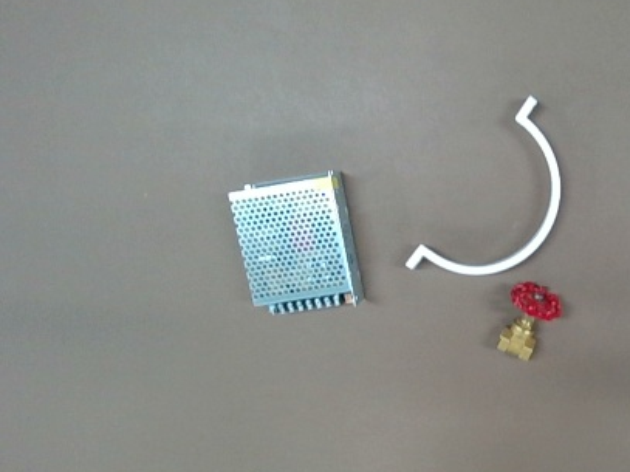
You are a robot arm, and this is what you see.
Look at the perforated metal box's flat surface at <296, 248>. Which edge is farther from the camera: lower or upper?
The lower edge

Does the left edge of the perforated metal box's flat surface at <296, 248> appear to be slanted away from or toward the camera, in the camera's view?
Away from the camera

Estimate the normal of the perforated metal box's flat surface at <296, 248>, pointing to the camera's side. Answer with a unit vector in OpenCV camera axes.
x=-0.30, y=0.12, z=-0.95

